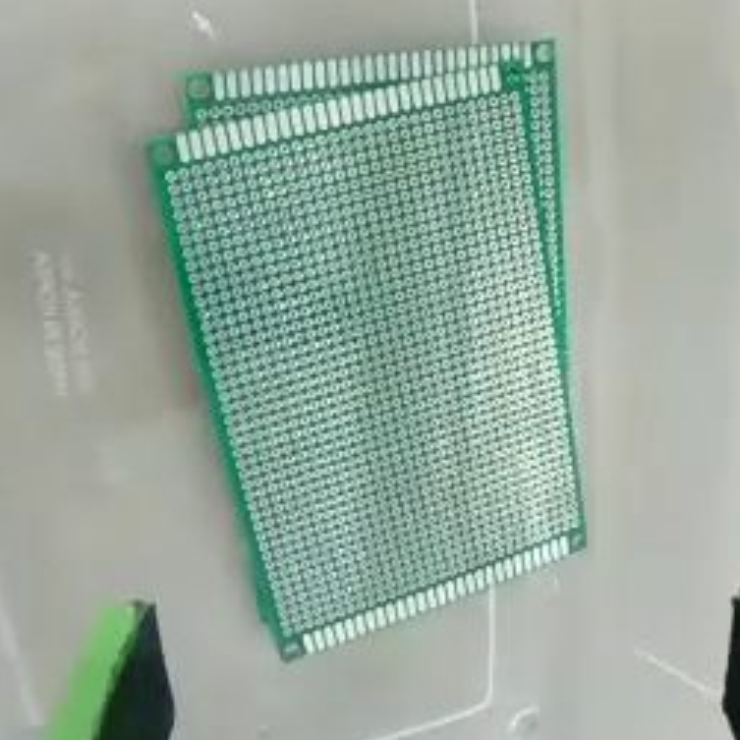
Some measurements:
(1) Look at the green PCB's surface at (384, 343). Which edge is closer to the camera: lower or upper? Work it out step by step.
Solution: Normal (right, down, forward): [0.32, 0.28, -0.90]
Result: Upper.
